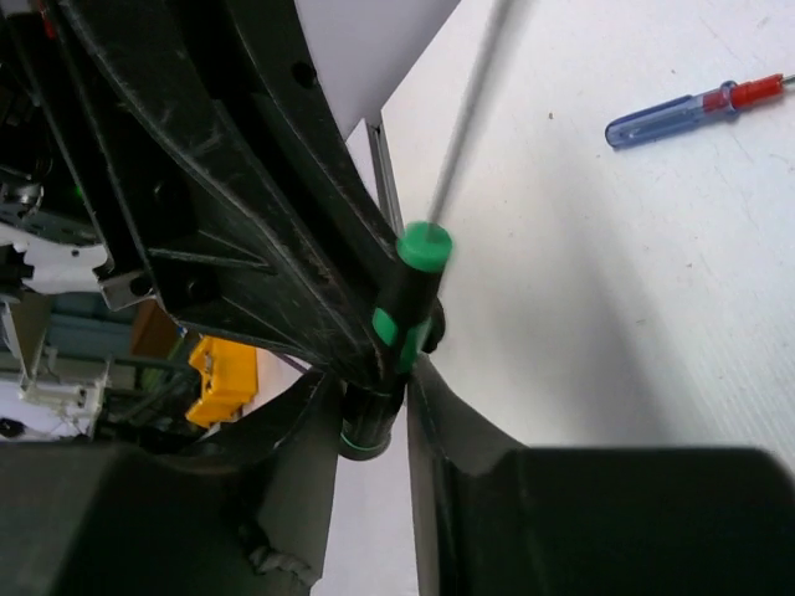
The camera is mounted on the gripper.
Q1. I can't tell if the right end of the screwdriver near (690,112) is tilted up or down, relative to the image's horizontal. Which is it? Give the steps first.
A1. Ends: right (794,80); left (605,138)
Result: up

